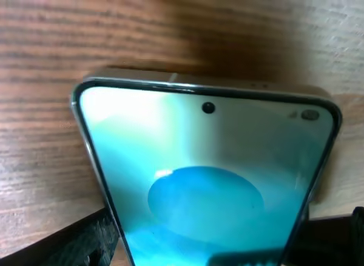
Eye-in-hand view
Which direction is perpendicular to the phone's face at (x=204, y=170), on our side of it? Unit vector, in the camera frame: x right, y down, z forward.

[-0.17, 0.55, -0.82]

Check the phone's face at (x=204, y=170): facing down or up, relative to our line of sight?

down

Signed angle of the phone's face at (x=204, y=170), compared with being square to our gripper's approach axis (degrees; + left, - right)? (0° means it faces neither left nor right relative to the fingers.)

-1

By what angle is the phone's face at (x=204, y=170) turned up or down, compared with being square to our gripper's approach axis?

7 degrees down

